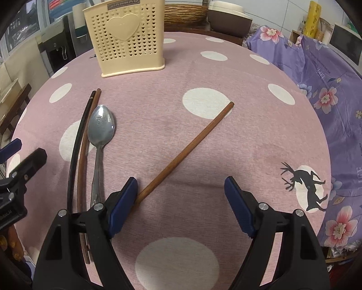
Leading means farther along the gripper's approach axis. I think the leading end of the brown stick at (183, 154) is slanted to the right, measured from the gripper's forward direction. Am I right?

yes

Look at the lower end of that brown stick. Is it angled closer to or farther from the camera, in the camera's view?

closer to the camera

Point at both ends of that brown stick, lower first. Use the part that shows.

(133, 204) and (233, 102)

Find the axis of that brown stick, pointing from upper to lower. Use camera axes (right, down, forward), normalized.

[-0.65, 0.63, -0.42]

